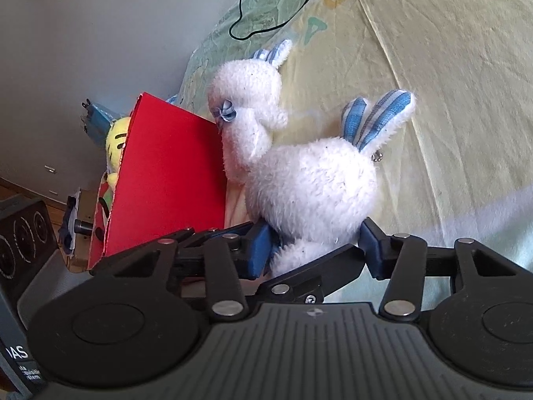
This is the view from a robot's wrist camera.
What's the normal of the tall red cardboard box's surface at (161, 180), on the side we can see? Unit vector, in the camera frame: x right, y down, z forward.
x=0.62, y=-0.28, z=-0.73
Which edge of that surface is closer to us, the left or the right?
Left
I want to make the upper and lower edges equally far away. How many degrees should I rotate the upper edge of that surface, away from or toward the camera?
Turn it 20 deg toward the camera
